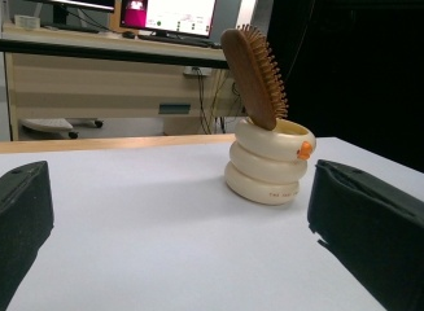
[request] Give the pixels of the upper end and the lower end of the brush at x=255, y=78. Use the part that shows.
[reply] x=234, y=26 and x=274, y=128
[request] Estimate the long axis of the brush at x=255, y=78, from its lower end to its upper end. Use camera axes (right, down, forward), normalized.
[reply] x=-0.39, y=-0.84, z=-0.39
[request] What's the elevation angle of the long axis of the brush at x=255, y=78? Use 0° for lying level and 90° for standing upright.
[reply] 55 degrees
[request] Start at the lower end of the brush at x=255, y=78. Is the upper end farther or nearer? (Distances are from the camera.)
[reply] nearer
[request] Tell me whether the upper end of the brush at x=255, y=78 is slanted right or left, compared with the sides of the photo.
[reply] left
